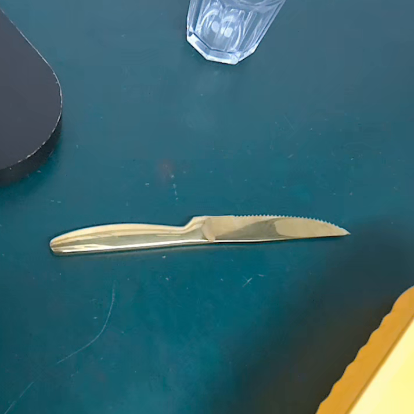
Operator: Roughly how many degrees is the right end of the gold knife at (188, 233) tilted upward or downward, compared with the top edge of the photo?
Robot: Up by 4°
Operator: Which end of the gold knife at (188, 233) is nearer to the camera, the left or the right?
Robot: Left
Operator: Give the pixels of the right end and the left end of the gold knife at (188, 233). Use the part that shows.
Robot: (348, 222) and (49, 242)
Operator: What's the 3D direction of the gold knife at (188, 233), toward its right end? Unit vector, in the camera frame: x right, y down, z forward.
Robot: (0.92, -0.03, 0.39)
